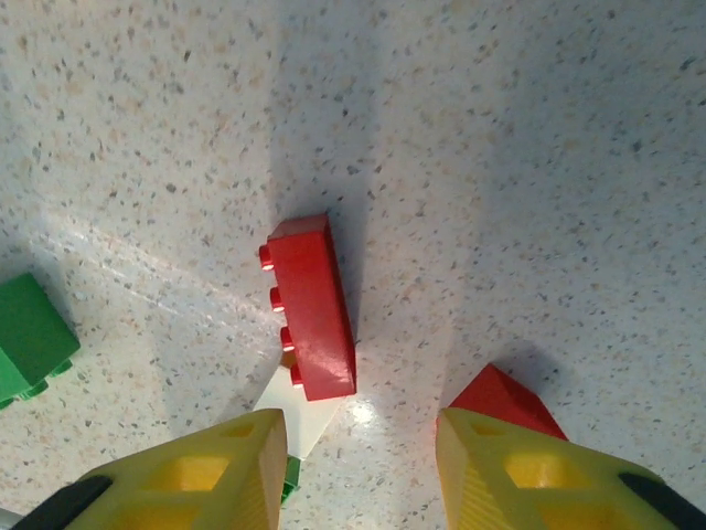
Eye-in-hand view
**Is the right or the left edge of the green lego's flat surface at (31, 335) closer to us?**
Left

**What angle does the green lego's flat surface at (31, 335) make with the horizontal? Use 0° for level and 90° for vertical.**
87 degrees

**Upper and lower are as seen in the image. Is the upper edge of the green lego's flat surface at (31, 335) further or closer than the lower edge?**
Further

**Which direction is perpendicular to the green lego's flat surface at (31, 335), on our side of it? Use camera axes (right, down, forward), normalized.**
[0.90, -0.40, -0.16]

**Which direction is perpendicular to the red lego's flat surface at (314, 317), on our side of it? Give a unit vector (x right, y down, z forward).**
[0.00, 0.25, -0.97]

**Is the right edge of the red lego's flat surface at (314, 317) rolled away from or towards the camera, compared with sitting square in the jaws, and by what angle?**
1 degree away

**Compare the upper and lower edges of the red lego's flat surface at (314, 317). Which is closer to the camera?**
Upper

